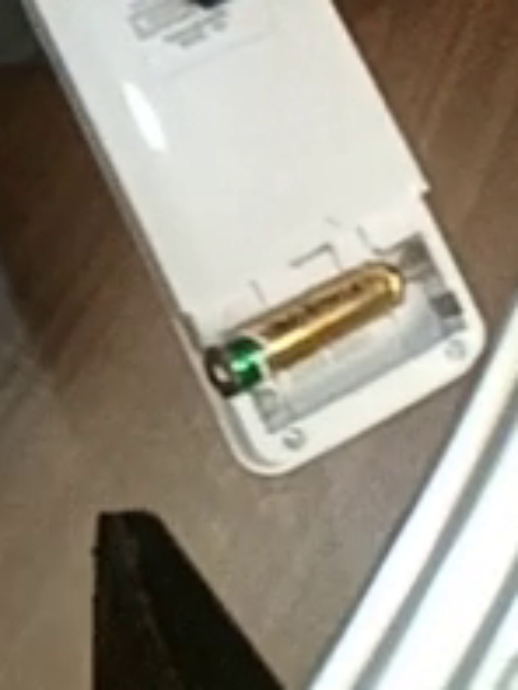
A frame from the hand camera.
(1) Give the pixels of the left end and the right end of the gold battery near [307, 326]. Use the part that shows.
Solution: [210, 374] and [402, 275]
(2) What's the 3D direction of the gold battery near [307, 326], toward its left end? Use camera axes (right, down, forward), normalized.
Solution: [-0.86, 0.42, -0.30]
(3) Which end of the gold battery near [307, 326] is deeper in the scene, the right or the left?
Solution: right
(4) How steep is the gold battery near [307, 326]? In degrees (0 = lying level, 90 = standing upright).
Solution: 3°
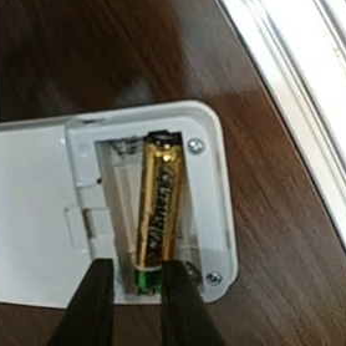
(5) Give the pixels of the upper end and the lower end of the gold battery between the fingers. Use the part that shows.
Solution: [168, 132] and [146, 293]
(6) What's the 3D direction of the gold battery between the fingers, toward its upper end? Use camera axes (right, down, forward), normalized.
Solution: [0.12, -0.94, -0.33]
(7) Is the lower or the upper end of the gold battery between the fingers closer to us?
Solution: upper
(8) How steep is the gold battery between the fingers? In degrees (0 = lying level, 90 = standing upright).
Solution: 2°
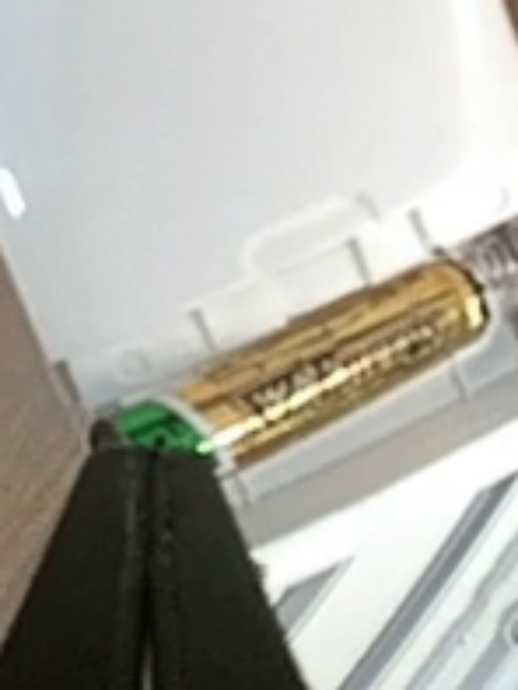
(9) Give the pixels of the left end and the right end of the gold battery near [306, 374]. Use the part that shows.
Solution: [128, 455] and [479, 286]
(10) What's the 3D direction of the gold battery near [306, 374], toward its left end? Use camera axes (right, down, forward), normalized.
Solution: [-0.87, 0.40, -0.30]
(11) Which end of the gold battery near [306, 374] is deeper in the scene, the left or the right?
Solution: right
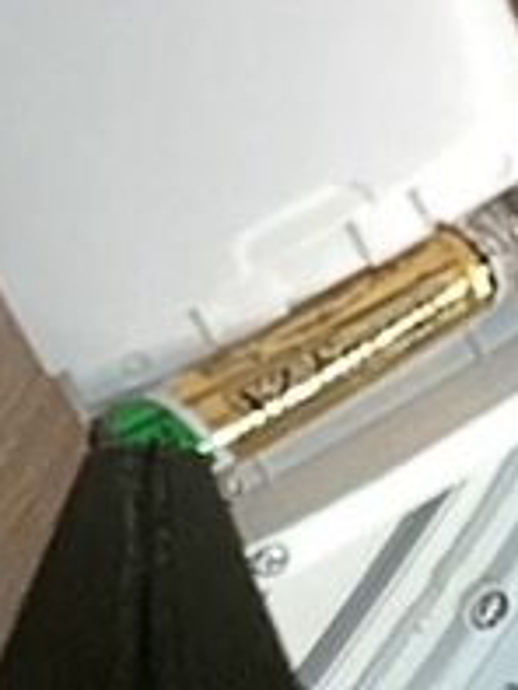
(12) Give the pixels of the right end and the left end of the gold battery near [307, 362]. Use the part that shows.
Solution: [488, 258] and [121, 458]
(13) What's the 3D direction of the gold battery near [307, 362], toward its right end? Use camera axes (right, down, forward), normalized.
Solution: [0.87, -0.46, 0.20]
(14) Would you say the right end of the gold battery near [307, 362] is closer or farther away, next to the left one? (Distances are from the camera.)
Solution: farther away
